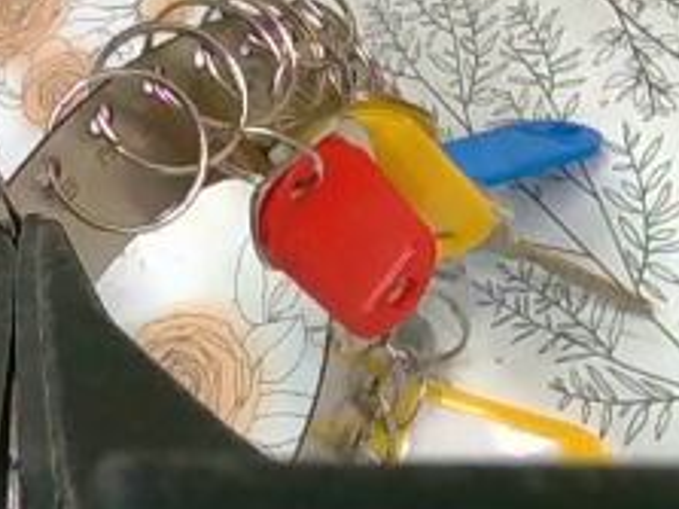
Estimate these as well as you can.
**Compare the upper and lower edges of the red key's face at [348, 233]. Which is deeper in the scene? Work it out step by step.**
Normal (right, down, forward): (0.35, 0.54, -0.76)
Result: The lower edge

